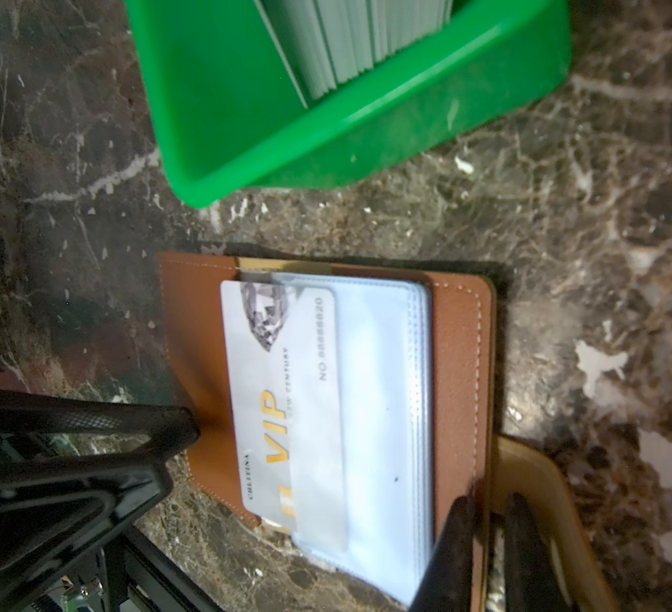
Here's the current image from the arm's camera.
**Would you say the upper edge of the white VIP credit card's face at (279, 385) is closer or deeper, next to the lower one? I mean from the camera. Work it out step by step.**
Normal (right, down, forward): x=-0.73, y=0.12, z=-0.67
Result: Closer

